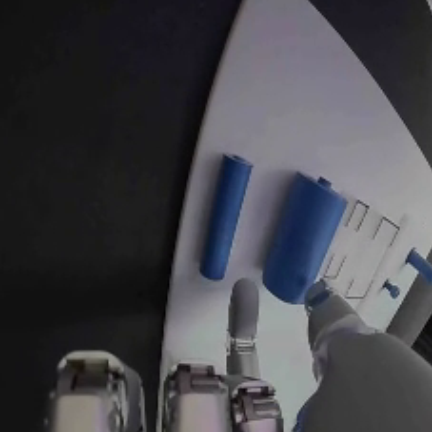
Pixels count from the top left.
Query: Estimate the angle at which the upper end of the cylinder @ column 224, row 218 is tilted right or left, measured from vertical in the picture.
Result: 12 deg right
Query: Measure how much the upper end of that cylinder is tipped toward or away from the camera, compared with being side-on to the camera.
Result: 17 deg toward
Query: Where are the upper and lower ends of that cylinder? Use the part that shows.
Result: column 238, row 156 and column 211, row 279
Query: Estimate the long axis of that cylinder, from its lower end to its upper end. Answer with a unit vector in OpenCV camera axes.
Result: (0.23, -0.93, -0.28)
